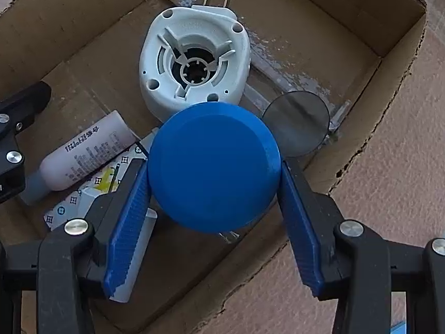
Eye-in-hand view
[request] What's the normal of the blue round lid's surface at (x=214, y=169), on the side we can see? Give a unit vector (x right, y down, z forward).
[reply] [0.03, 0.07, -1.00]
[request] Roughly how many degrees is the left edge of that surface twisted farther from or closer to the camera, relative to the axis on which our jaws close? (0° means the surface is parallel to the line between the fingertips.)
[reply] 0°
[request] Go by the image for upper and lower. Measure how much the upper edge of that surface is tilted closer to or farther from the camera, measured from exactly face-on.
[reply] 5° closer
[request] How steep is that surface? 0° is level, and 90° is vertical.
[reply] 16°
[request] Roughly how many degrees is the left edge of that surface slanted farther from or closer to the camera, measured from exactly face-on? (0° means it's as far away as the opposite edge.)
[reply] 0°
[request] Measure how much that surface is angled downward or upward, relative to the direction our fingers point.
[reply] 26° up
